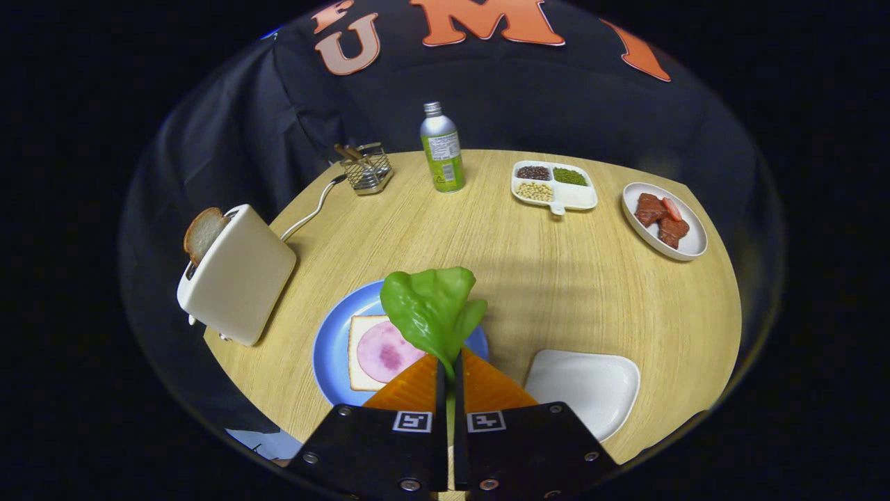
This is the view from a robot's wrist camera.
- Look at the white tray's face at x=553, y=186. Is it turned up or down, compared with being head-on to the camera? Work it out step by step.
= Normal (right, down, forward): (-0.21, -0.63, -0.75)
Result: up
